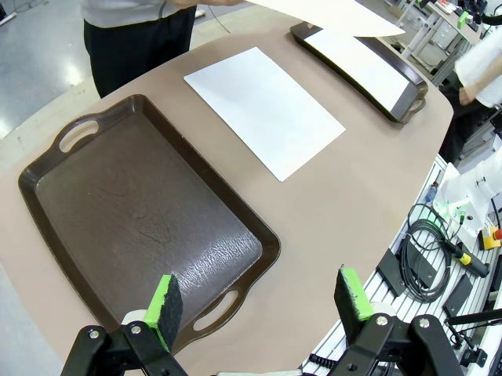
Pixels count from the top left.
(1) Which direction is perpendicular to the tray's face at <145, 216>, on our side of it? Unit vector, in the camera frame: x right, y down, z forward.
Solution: [0.21, -0.38, -0.90]
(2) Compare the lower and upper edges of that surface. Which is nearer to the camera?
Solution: The lower edge.
